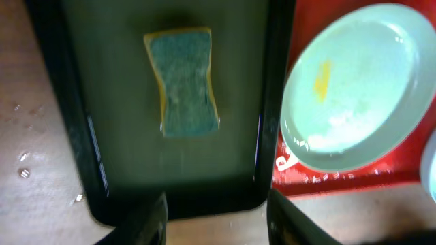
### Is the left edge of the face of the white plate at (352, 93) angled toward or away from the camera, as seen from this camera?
Toward

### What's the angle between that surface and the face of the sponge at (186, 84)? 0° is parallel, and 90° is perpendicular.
1 deg

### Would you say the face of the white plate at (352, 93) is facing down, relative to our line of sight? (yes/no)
Yes

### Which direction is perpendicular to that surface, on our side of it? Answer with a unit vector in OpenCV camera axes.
x=0.17, y=0.41, z=-0.90

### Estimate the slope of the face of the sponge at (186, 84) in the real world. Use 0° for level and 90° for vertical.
1 deg

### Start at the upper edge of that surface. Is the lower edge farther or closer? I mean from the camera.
Farther

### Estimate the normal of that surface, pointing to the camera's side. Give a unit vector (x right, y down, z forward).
x=0.19, y=0.41, z=-0.89

